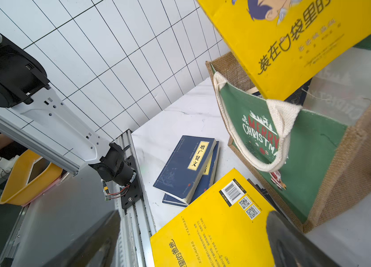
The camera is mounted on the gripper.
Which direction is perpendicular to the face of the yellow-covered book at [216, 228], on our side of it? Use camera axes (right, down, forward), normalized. x=-0.45, y=-0.68, z=-0.58
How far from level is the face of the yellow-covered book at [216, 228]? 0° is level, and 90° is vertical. 4°
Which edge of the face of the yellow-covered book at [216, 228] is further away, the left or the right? left
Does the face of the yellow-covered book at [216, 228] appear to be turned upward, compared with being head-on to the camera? yes
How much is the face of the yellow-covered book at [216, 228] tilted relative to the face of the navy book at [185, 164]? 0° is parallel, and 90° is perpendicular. 1°
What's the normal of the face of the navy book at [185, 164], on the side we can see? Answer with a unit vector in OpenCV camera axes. x=-0.46, y=-0.67, z=-0.59
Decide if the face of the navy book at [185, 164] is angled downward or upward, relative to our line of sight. up
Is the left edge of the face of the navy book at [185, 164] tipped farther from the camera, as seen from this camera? yes
